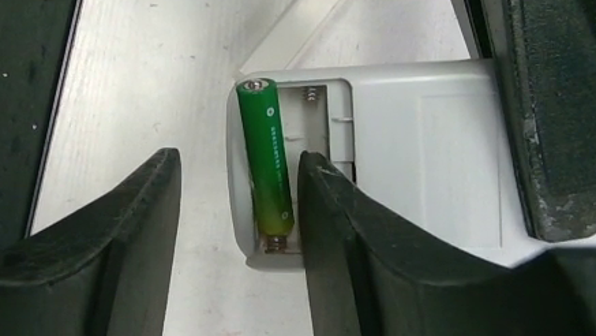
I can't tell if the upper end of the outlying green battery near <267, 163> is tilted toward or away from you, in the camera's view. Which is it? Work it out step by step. Ends: upper <257, 78>; lower <278, 251>
Axis, lower to upper (right, down, forward): x=-0.09, y=-0.93, z=-0.36
Result: Toward
